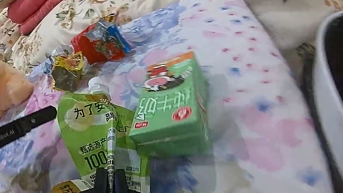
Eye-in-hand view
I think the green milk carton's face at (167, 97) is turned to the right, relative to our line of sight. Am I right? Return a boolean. False
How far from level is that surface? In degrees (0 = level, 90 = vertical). 7°
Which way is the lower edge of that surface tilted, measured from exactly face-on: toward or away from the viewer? Toward
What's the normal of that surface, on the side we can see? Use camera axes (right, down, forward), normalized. x=-0.35, y=-0.71, z=-0.61
